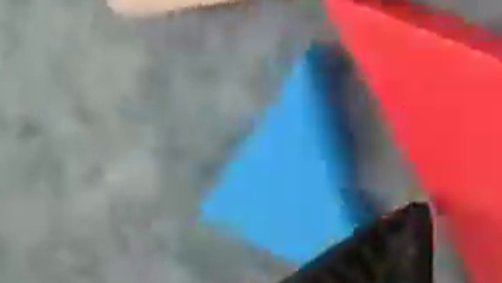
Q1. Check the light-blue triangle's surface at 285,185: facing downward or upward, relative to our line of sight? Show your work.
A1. Normal (right, down, forward): (-0.27, 0.47, -0.84)
Result: down

